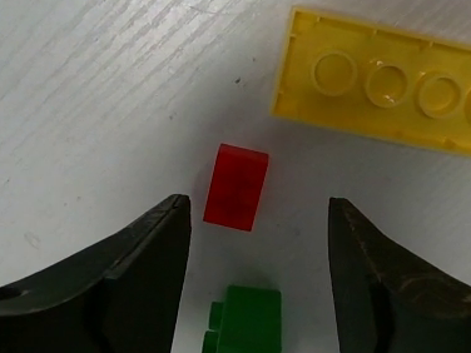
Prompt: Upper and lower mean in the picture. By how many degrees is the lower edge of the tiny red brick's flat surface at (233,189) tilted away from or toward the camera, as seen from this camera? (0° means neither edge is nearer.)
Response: Away from the camera by 21°.

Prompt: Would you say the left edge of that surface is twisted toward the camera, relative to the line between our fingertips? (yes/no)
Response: Yes.

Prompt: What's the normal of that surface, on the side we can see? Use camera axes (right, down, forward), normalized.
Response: x=0.09, y=0.33, z=-0.94

